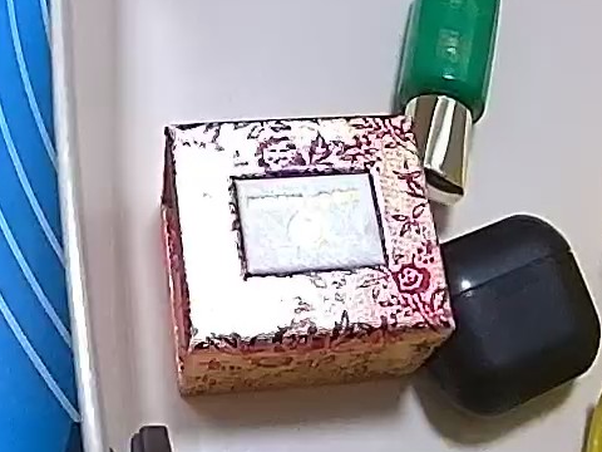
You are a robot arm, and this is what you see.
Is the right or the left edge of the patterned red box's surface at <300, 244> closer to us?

The left edge

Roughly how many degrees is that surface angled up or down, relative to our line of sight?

21 deg up

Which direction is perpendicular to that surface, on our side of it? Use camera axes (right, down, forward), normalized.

(0.17, -0.37, -0.91)

